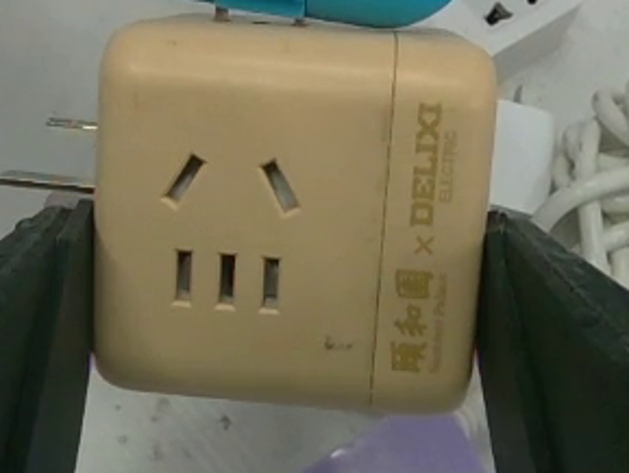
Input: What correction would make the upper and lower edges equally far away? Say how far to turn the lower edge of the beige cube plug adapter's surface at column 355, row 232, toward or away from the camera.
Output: Turn it 8° toward the camera
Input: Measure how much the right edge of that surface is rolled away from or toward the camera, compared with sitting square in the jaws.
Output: 5° toward
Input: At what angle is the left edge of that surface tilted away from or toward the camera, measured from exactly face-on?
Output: 1° away
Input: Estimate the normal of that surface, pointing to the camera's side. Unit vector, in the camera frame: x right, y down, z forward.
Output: [-0.06, 0.14, -0.99]
